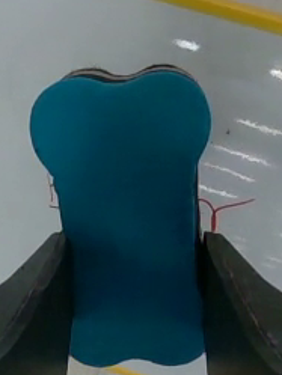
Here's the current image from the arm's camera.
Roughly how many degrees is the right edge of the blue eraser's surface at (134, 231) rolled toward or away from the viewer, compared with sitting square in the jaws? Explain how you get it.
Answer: Normal (right, down, forward): [-0.03, 0.34, -0.94]
Line between the fingertips: [1.00, 0.00, -0.01]
Result: 1° toward.
